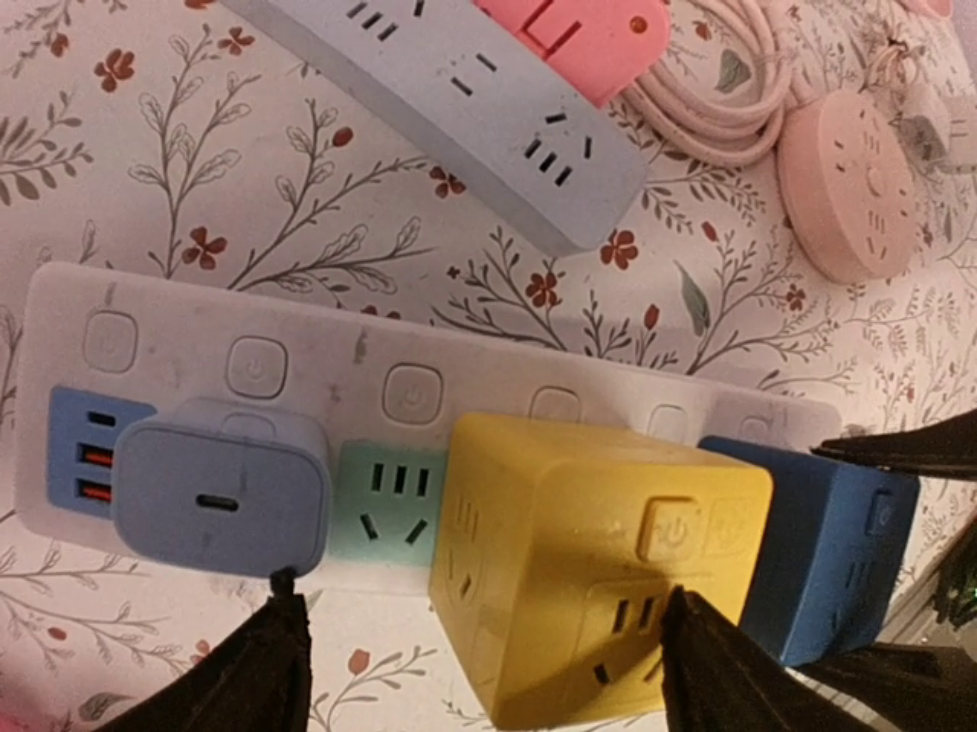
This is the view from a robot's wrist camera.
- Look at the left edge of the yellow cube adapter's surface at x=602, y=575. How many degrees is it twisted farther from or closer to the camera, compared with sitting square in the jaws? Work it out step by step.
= Normal (right, down, forward): [0.30, 0.03, -0.95]
Line between the fingertips: [1.00, 0.00, 0.00]
Result: 17° closer to the camera
